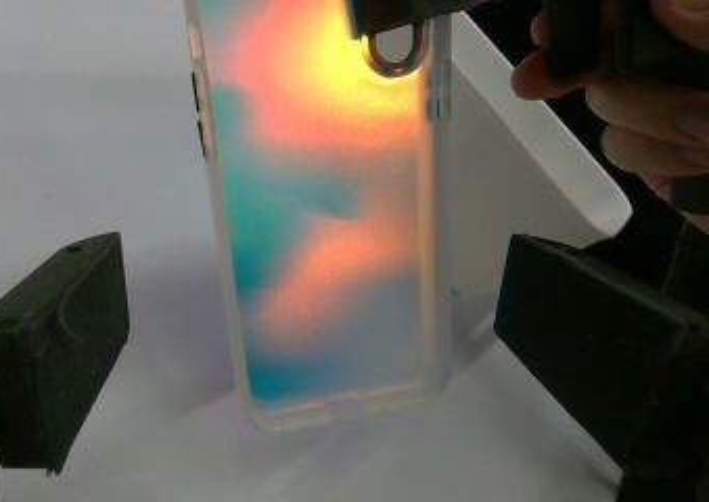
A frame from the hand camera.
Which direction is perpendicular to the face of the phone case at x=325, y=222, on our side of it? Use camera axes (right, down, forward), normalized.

(0.33, 0.24, -0.91)

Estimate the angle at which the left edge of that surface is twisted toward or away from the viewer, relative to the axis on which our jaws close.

9° toward.

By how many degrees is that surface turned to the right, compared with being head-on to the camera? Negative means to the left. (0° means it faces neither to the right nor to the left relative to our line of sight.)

16

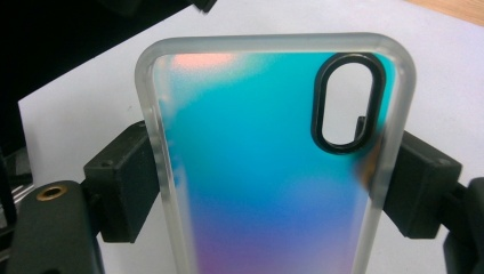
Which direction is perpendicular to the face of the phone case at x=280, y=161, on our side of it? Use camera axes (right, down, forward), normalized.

(-0.08, 0.36, -0.93)

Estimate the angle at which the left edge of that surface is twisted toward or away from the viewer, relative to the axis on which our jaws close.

5° away.

